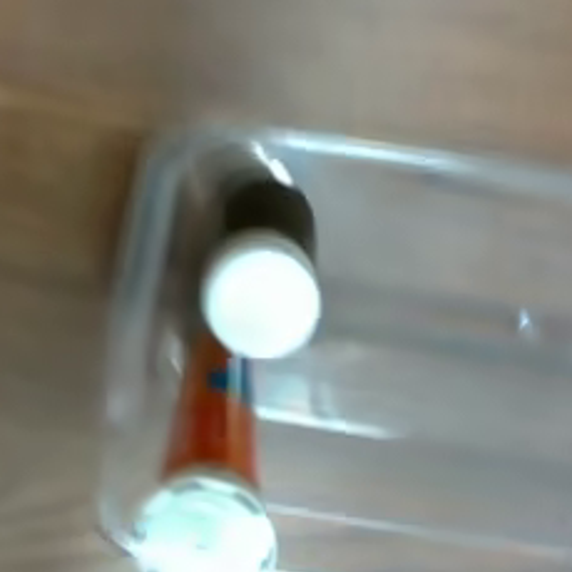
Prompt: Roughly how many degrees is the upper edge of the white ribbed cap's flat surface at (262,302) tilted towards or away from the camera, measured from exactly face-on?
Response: towards by 20°

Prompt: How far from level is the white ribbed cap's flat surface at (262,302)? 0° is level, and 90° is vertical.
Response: 5°

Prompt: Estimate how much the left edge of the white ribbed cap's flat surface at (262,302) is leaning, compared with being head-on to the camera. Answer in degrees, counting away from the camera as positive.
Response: -2

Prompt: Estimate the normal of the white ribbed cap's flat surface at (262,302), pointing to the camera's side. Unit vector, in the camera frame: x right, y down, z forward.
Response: x=0.06, y=0.32, z=-0.94

